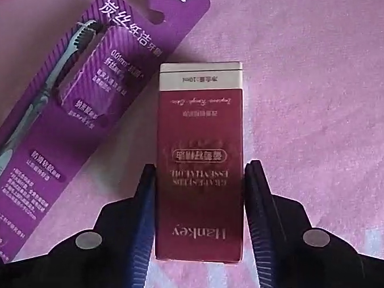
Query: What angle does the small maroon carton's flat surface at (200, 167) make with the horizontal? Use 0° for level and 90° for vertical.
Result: 6°
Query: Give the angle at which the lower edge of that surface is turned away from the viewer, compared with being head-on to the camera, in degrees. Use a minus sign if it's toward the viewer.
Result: 0
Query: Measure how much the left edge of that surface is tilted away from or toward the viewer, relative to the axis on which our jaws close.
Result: 7° away from the viewer
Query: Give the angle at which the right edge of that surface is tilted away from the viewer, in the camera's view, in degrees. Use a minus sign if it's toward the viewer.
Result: -7
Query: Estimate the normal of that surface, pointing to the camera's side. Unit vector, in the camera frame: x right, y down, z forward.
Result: (-0.15, -0.06, -0.99)
